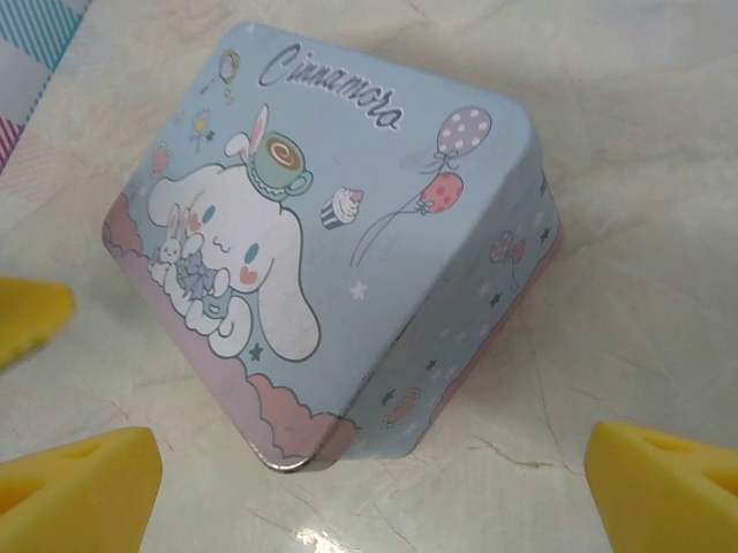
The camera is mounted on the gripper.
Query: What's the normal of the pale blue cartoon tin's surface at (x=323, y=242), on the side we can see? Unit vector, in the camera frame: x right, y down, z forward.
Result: (-0.50, -0.29, -0.82)
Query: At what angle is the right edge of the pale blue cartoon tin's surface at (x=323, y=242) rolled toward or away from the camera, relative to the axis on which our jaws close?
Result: 30° toward the camera.
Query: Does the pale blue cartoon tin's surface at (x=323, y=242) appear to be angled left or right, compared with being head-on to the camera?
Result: Left.
